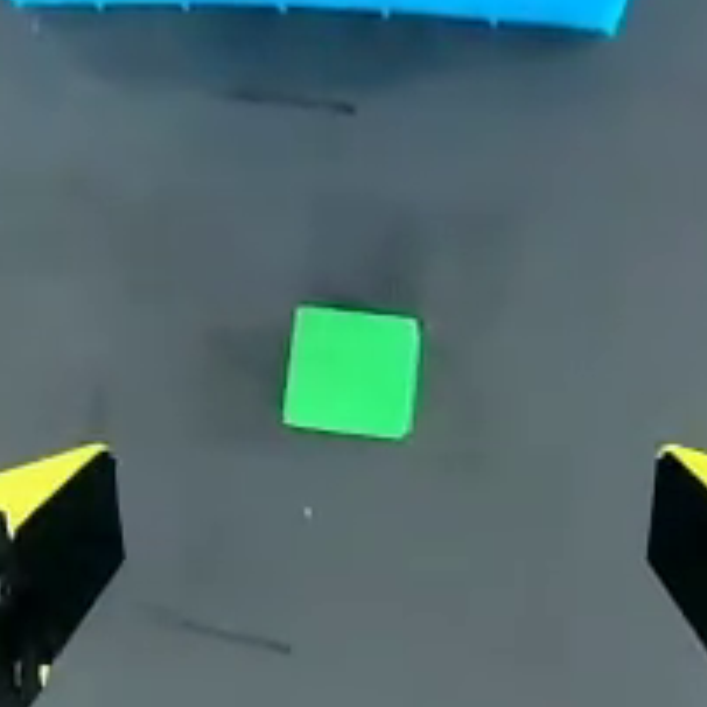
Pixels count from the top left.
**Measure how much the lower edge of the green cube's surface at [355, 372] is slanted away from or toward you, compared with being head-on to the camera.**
toward me by 4°

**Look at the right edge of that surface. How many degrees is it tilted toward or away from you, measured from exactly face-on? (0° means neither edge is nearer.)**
toward me by 7°

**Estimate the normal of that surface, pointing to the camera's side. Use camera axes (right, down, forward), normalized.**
[-0.12, -0.09, -0.99]

